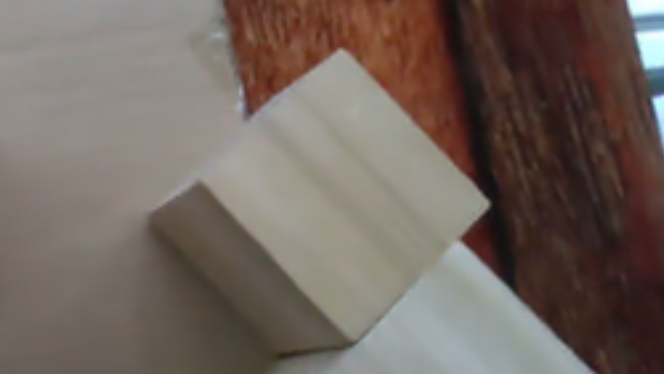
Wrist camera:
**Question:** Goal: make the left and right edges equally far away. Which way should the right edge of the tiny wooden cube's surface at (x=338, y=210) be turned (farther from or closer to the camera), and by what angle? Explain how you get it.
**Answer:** Normal (right, down, forward): (0.35, -0.19, -0.92)
Result: Turn it closer to the camera by 21°

